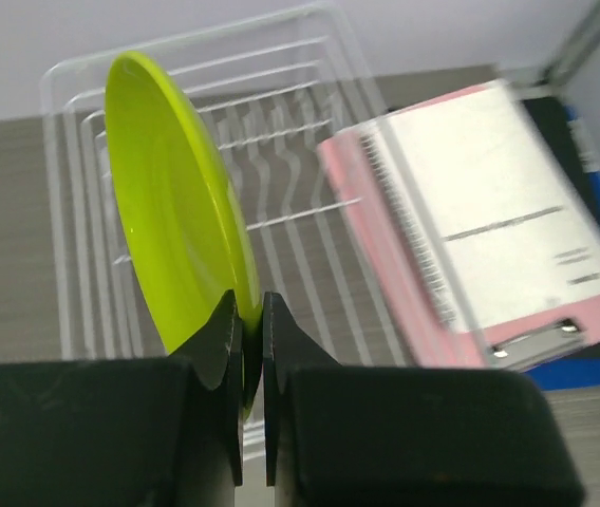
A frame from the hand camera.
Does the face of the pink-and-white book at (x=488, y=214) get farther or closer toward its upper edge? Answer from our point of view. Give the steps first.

Normal (right, down, forward): (0.05, -0.32, -0.95)
Result: Farther

